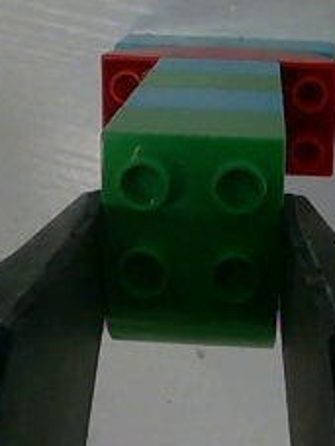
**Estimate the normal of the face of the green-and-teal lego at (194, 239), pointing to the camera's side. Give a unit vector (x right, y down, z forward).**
x=-0.08, y=0.30, z=-0.95

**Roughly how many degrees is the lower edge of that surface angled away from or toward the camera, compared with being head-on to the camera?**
19 degrees away from the camera.

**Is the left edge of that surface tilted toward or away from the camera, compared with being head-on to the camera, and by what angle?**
3 degrees away from the camera.

